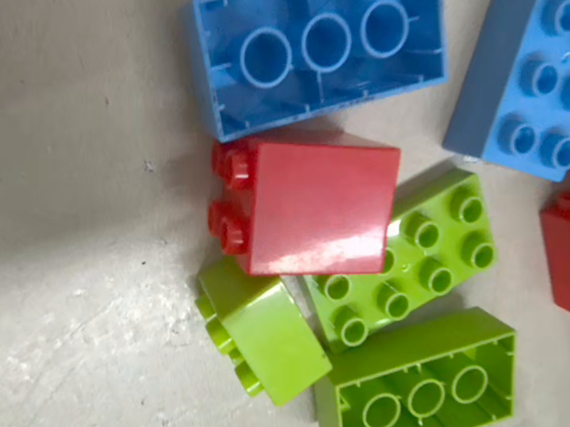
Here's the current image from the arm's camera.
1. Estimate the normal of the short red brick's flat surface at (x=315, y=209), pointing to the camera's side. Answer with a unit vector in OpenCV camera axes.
(0.33, 0.24, -0.91)
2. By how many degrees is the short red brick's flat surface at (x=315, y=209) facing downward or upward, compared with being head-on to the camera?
Down by 15 degrees.
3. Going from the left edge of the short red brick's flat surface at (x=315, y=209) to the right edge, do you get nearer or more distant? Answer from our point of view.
More distant.
